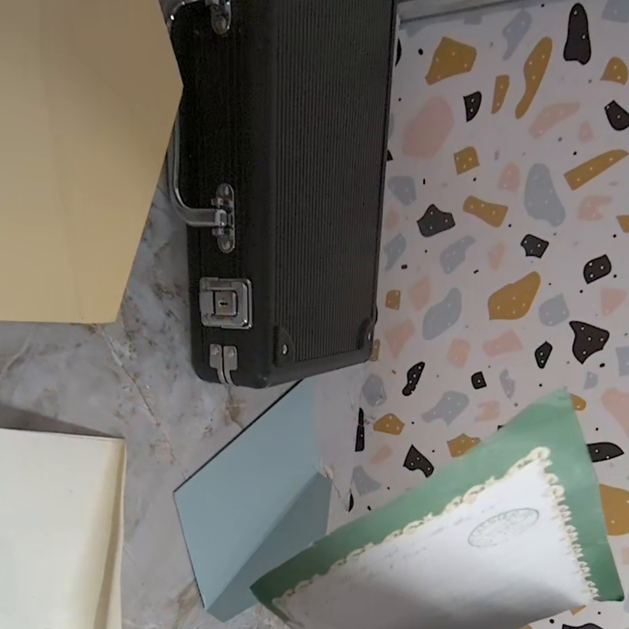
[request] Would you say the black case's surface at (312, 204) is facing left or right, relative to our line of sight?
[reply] right
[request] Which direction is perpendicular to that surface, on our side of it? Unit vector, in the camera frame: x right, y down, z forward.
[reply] x=0.89, y=0.06, z=-0.46
